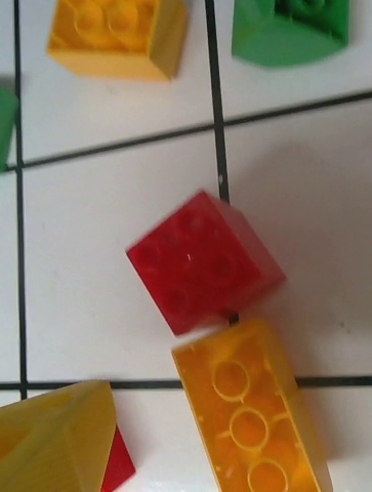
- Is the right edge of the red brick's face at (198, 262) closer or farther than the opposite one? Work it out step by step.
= Normal (right, down, forward): (-0.34, 0.03, -0.94)
Result: Closer.
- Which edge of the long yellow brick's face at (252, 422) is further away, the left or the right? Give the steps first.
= Normal (right, down, forward): (-0.37, -0.11, -0.92)
Result: Left.
